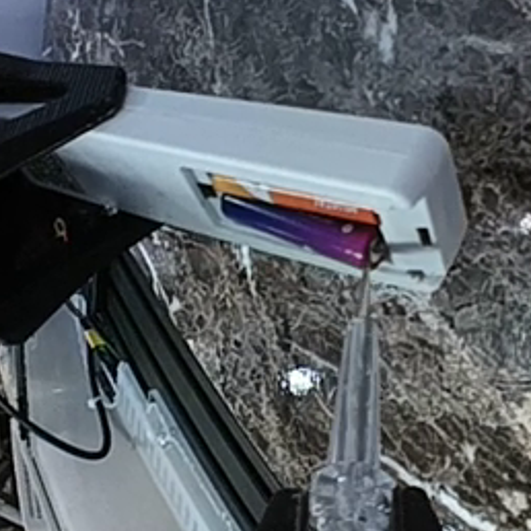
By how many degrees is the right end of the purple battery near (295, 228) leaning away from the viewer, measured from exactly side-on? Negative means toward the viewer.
-31
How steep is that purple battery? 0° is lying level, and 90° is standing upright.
24 degrees
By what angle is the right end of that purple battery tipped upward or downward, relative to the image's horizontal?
downward by 17 degrees
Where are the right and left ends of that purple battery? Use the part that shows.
(372, 250) and (219, 205)
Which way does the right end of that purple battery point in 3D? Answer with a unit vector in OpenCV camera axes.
(0.80, 0.27, -0.53)
